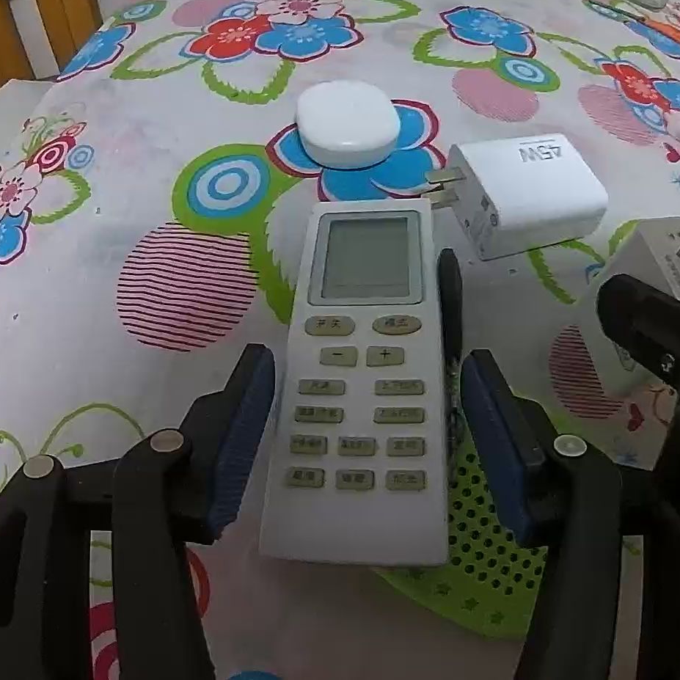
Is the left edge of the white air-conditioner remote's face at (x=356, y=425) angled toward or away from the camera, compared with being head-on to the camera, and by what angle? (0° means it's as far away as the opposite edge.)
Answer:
7 degrees away
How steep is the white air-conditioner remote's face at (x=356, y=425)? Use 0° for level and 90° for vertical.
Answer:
9 degrees
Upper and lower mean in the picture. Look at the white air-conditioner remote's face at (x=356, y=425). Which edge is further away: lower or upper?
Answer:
upper
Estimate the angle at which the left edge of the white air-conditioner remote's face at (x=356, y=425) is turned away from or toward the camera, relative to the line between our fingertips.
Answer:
7 degrees away
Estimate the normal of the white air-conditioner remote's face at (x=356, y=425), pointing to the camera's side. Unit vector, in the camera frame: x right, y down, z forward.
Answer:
(-0.15, -0.46, -0.88)
